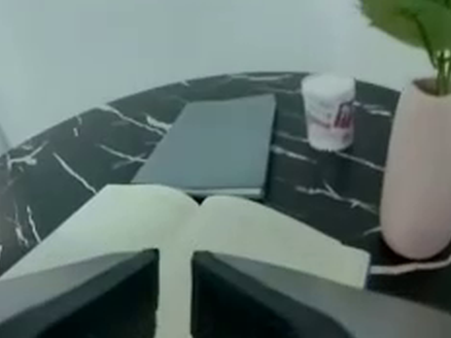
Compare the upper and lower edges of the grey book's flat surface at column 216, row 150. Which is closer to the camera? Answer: the lower edge
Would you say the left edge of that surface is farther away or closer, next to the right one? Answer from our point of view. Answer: farther away
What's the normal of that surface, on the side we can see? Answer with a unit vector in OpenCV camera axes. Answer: [-0.15, -0.79, -0.59]
